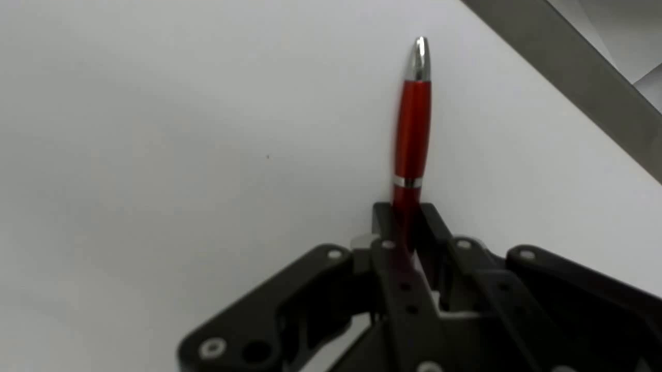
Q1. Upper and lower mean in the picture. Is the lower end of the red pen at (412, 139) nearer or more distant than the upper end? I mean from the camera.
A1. More distant

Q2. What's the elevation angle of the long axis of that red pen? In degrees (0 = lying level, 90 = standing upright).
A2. 4°

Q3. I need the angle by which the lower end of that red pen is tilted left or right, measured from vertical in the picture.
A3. Left by 6°

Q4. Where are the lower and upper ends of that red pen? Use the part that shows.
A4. (402, 235) and (423, 36)

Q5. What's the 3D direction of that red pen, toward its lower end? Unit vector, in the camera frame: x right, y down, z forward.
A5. [-0.04, 0.95, 0.30]

